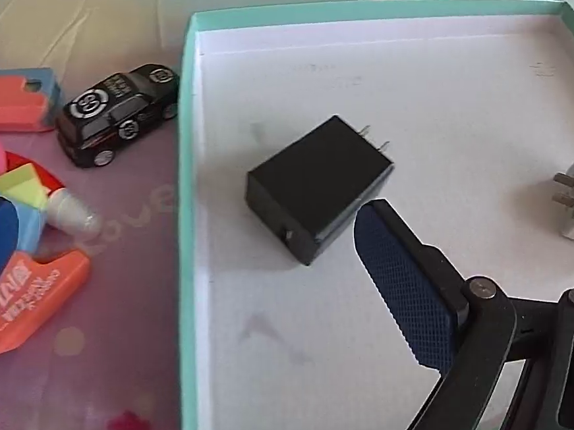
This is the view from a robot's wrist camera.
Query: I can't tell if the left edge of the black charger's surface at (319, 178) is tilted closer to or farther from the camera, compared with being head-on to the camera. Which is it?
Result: closer
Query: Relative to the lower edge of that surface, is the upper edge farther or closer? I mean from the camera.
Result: farther
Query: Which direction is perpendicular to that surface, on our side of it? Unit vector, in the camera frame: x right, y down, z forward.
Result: (0.14, -0.44, -0.89)
